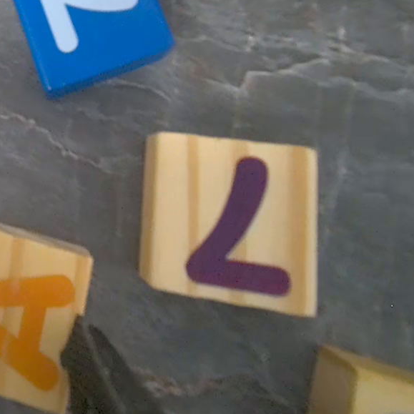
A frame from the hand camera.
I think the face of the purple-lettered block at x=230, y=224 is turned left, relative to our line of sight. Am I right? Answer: No
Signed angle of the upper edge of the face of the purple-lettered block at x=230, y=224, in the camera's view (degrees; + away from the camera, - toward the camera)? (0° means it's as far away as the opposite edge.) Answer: -4
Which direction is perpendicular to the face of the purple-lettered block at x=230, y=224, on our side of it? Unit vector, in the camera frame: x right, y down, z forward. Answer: x=0.27, y=0.04, z=-0.96
